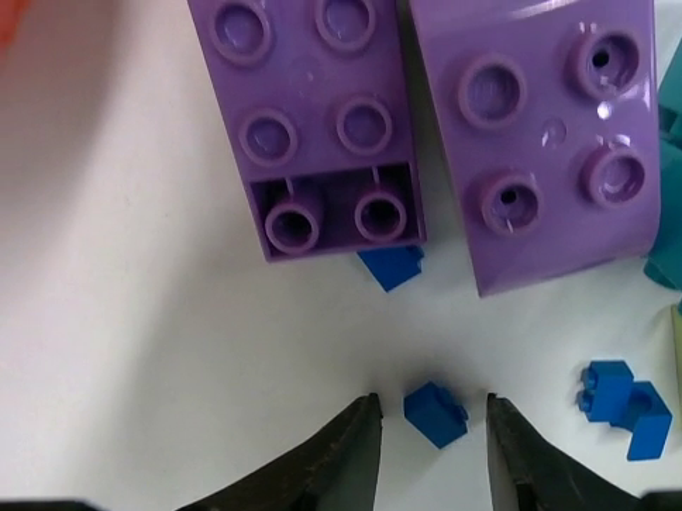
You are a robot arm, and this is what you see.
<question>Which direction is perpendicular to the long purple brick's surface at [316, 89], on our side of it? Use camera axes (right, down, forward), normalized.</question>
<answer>[-0.09, 0.41, -0.91]</answer>
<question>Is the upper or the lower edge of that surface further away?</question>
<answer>the lower edge</answer>
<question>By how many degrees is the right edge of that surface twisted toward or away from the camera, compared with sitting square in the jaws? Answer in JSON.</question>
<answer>{"direction": "away", "degrees": 5}</answer>
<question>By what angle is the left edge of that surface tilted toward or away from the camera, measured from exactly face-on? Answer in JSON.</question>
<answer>{"direction": "away", "degrees": 7}</answer>
